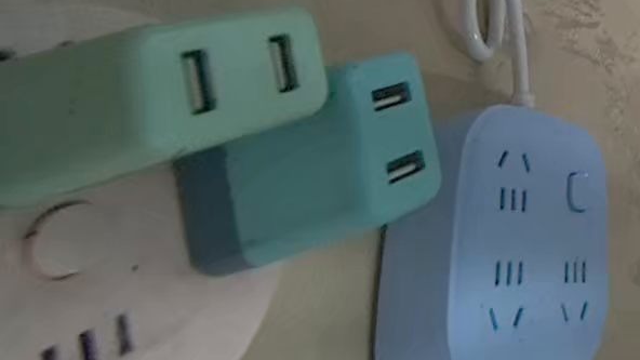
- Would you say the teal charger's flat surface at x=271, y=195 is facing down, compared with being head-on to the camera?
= yep
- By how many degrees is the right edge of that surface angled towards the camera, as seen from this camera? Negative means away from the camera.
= 41
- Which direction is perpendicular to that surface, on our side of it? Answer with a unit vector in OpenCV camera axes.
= (-0.61, 0.27, -0.74)
